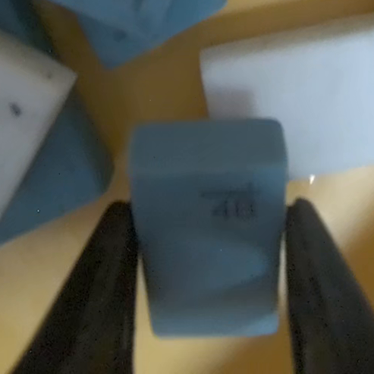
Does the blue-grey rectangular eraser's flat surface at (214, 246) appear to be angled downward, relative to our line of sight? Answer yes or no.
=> yes
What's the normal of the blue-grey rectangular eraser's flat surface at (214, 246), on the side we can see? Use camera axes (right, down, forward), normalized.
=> [0.04, 0.69, -0.72]
